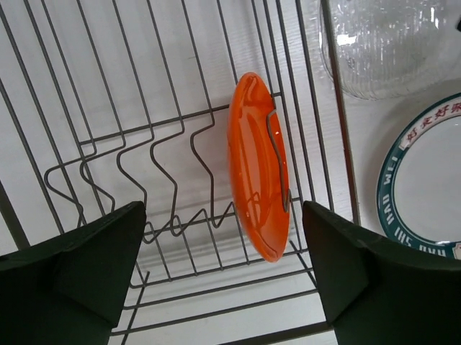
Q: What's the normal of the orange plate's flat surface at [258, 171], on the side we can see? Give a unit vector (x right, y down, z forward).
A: x=0.90, y=-0.11, z=-0.43
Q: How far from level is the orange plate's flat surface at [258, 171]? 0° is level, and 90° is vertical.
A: 66°
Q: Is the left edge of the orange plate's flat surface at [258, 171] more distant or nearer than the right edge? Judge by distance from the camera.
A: Nearer
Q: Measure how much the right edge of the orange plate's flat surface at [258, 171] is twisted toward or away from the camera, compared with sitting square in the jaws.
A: Away from the camera by 64°
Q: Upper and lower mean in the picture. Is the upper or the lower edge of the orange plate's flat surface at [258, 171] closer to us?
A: The lower edge
